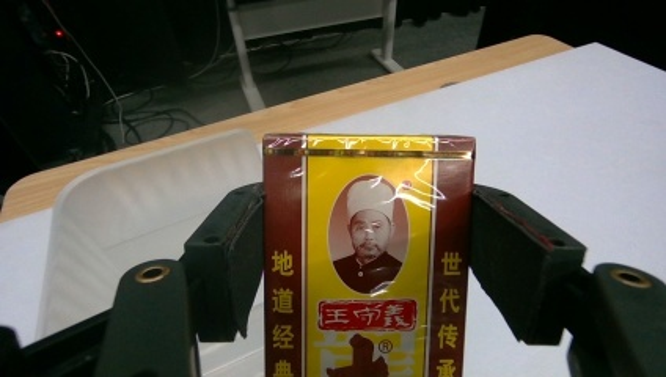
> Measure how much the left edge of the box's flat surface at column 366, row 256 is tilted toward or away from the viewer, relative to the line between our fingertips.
0°
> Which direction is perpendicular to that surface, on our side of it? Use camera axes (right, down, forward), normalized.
(0.00, 0.05, -1.00)
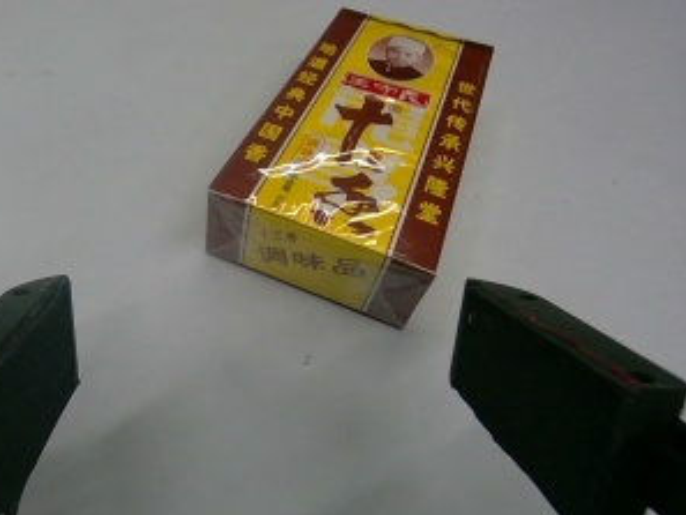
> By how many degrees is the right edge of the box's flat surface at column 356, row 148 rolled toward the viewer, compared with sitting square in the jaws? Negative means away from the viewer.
-3
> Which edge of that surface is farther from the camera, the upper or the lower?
The upper edge
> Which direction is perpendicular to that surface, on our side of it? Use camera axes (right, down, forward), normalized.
(0.24, -0.64, -0.73)
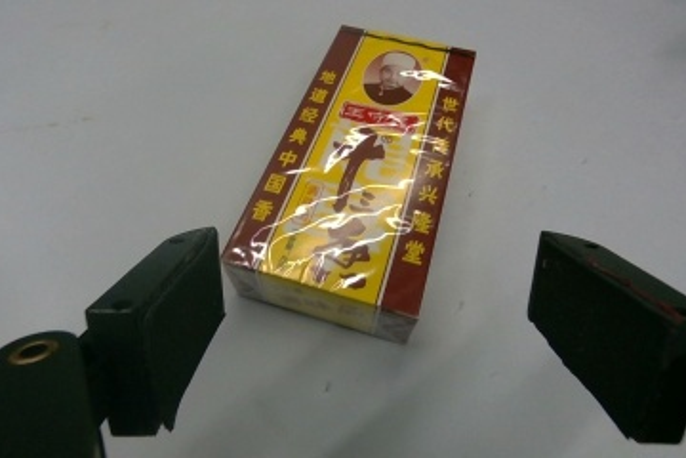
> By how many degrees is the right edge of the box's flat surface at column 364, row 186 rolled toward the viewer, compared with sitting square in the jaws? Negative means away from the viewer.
-1
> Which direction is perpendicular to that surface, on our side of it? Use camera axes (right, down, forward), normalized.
(0.02, -0.53, -0.85)
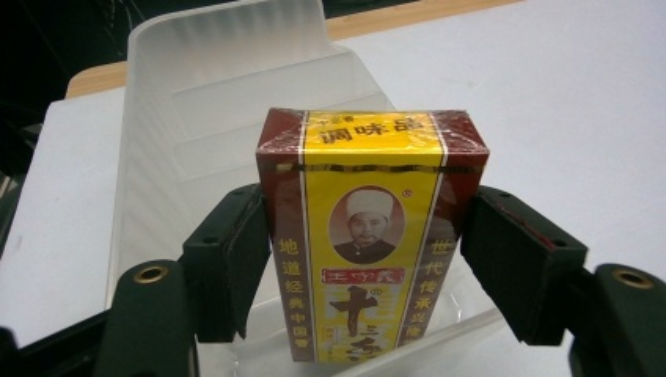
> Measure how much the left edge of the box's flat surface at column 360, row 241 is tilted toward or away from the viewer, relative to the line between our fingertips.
0°
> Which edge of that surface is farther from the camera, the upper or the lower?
The lower edge
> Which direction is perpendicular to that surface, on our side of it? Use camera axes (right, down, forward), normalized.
(0.01, 0.54, -0.84)
